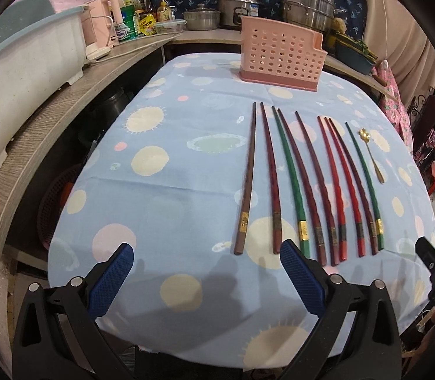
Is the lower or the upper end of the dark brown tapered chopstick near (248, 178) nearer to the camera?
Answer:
lower
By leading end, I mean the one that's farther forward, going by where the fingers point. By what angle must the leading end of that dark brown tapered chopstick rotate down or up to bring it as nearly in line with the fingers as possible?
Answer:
turn it 44 degrees down
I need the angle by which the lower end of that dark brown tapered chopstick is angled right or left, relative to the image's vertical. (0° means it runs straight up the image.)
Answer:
6 degrees left
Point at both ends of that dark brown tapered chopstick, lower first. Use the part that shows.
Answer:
(237, 255) and (254, 102)
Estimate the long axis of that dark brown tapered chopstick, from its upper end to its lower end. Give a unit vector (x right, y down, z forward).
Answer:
[-0.19, 0.83, -0.52]
